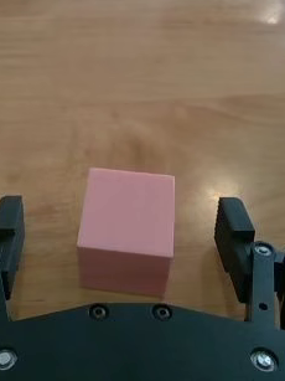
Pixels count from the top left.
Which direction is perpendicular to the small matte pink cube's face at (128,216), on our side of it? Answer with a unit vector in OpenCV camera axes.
x=0.07, y=-0.56, z=-0.83
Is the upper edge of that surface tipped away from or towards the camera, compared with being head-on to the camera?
Away from the camera.
